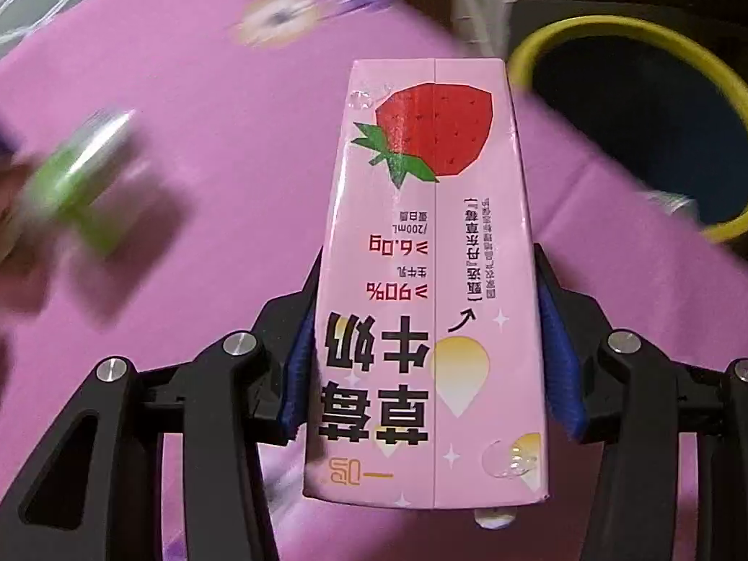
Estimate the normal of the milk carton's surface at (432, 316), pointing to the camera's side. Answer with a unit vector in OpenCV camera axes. x=-0.14, y=-0.32, z=-0.94
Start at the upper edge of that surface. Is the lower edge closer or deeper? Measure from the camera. Closer
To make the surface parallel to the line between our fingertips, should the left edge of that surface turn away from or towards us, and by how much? Turn it 3 degrees towards us
